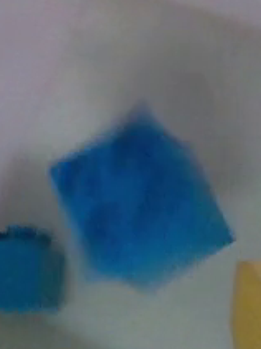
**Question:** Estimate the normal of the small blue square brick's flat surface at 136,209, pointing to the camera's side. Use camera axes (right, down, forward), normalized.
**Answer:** (-0.16, -0.16, -0.97)

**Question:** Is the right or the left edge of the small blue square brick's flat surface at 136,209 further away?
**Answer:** left

